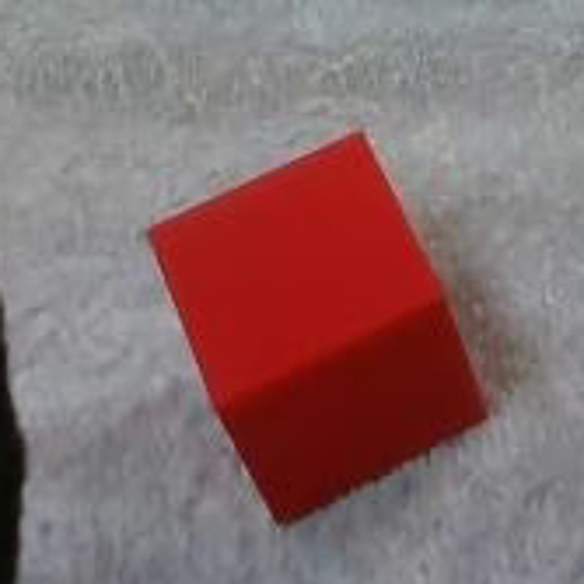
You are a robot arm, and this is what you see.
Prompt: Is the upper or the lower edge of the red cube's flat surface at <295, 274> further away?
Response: Upper

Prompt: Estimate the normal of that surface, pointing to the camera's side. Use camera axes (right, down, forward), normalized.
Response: (-0.24, -0.53, -0.81)

